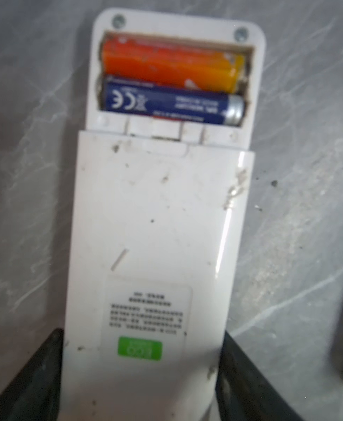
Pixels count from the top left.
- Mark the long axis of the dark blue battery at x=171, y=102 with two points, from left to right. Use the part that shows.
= x=102, y=92 and x=243, y=113
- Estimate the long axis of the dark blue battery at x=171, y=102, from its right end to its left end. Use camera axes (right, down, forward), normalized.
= [-0.98, -0.15, -0.11]
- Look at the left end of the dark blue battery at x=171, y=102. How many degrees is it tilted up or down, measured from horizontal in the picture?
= up by 8 deg
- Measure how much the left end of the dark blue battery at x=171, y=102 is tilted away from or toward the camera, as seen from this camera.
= toward by 3 deg
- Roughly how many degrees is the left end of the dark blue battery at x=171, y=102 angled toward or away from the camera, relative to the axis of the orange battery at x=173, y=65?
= toward by 1 deg
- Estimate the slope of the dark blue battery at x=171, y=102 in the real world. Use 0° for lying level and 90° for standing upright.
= 1 deg
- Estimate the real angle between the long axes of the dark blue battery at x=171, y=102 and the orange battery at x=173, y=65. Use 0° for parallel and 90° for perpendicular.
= 2 deg
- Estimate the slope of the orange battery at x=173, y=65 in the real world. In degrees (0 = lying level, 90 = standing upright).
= 0 deg
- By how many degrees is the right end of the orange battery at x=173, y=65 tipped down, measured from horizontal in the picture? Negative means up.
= 10
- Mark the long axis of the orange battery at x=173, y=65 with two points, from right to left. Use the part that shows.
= x=246, y=78 and x=101, y=51
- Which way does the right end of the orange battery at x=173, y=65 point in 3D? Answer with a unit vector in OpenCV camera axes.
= [0.98, 0.18, 0.11]
